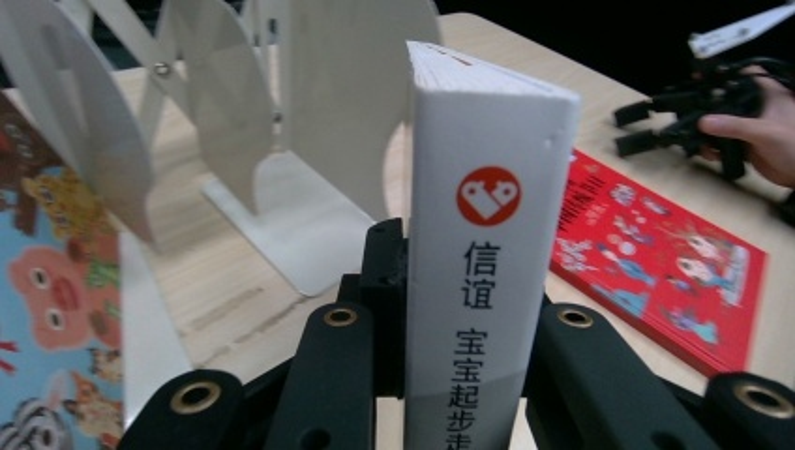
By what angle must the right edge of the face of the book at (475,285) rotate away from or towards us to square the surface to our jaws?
turn it away from us by 2°
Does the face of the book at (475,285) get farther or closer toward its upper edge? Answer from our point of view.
closer
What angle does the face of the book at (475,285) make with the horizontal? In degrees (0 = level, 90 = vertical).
75°
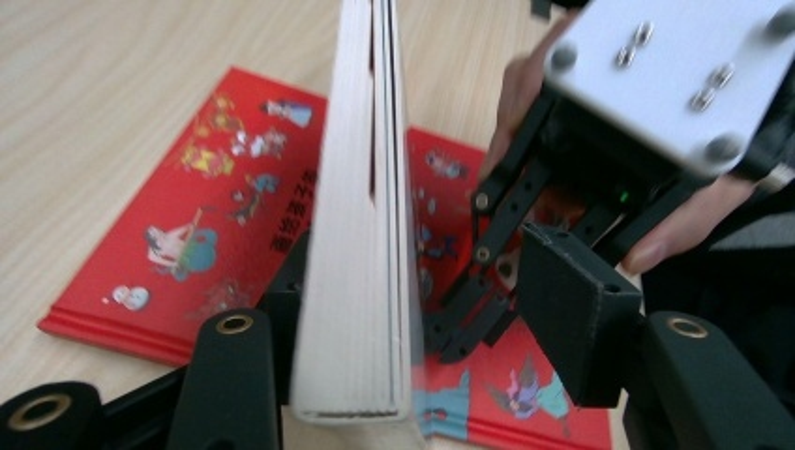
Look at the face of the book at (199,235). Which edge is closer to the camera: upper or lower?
lower
